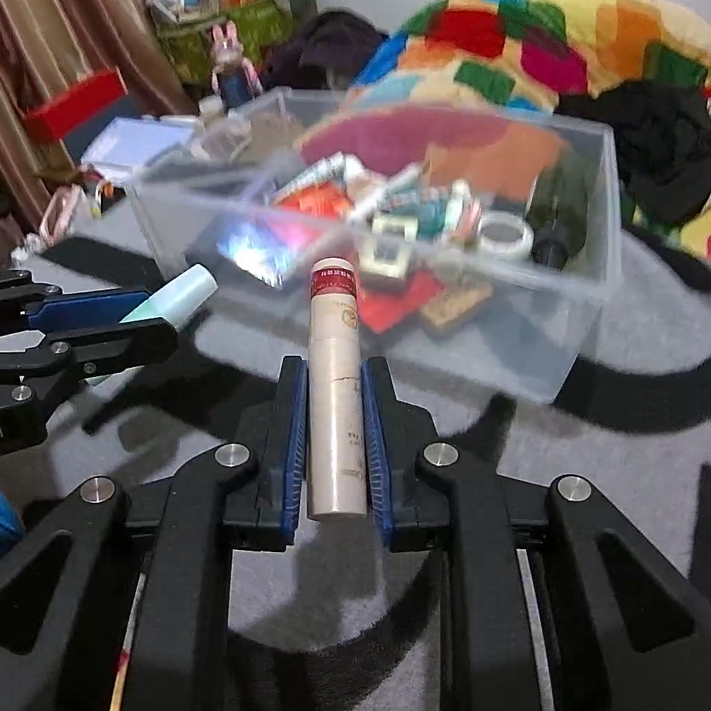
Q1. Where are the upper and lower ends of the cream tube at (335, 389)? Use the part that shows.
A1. (332, 258) and (338, 519)

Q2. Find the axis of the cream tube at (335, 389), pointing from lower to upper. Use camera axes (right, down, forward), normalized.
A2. (-0.05, -0.80, 0.59)

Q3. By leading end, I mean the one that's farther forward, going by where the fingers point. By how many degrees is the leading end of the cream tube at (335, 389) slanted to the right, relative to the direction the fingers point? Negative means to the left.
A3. -1

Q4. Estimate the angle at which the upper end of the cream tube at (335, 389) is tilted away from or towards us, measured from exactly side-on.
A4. 35 deg away from us

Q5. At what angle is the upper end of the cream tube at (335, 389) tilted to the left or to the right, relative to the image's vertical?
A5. 1 deg to the left

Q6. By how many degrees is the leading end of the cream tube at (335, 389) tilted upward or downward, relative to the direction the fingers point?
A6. 27 deg upward

